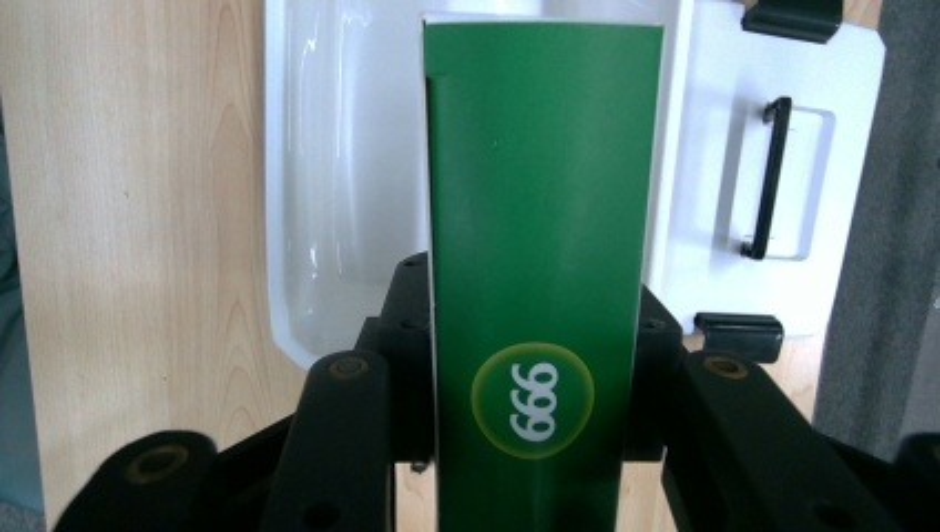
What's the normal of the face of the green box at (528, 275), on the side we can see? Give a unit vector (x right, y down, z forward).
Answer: [0.01, 0.27, -0.96]
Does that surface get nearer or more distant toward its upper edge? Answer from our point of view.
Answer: Nearer.
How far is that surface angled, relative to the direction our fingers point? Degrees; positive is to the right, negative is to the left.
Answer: 0
